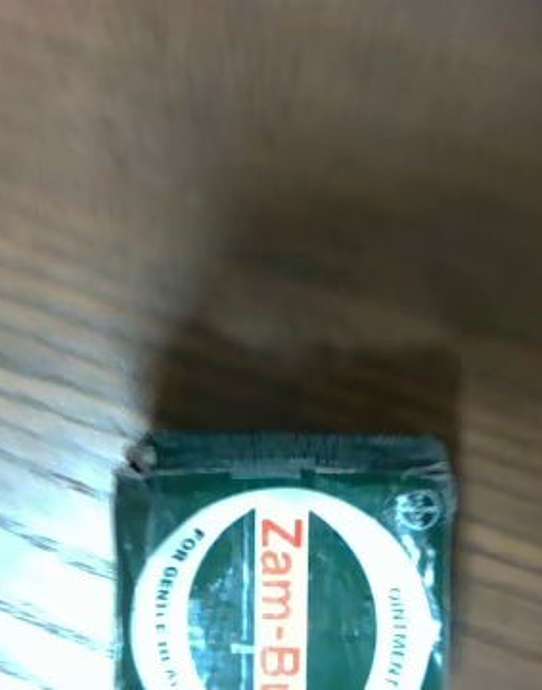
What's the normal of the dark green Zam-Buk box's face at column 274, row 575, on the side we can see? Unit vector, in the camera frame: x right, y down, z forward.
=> (0.00, 0.08, -1.00)
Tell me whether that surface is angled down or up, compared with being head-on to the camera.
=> Down
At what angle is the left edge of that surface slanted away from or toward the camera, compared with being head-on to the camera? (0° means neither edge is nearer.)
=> 1 deg toward
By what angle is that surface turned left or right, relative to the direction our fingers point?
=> 1 deg right
